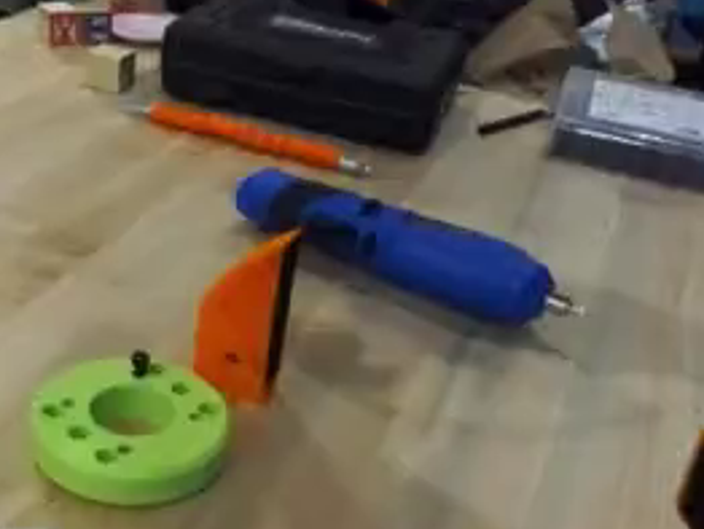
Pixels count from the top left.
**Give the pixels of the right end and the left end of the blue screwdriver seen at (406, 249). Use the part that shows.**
(581, 314) and (238, 186)

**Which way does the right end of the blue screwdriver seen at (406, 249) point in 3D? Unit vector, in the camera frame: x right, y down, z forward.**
x=0.85, y=0.34, z=-0.40

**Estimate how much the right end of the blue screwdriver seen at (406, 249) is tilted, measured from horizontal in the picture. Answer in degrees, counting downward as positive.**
20

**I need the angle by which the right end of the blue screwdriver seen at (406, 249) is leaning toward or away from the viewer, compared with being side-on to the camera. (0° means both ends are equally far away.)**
21 deg toward

